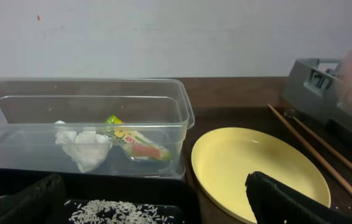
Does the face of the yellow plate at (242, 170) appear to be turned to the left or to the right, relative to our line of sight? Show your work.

Normal (right, down, forward): (0.09, -0.83, -0.55)
Result: right

